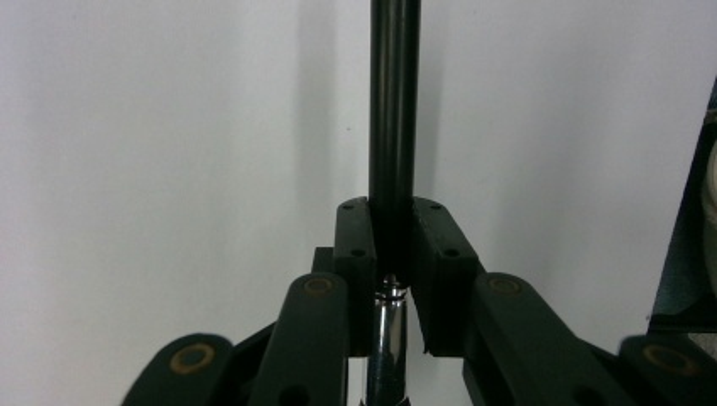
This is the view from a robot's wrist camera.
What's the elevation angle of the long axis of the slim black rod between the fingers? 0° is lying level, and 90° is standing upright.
4 degrees
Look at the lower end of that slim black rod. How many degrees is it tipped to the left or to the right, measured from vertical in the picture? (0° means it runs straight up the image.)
Left by 2 degrees
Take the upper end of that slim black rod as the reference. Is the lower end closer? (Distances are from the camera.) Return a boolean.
False
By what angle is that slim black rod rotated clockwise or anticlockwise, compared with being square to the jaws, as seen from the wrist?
0 degrees
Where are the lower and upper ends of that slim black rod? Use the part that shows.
(388, 281) and (397, 0)
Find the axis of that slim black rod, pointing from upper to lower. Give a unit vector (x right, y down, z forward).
x=-0.01, y=0.96, z=0.28
